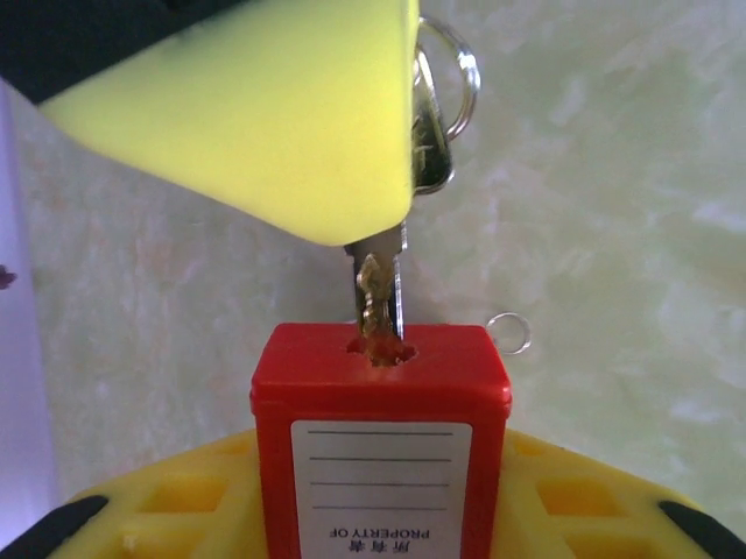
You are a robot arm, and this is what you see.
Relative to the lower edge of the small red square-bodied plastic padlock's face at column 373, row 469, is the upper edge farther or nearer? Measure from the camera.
Nearer.

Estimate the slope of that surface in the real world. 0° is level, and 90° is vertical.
35°.

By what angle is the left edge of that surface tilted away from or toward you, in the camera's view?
Away by 2°.

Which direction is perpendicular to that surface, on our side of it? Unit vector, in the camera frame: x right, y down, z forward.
x=-0.03, y=0.30, z=-0.95

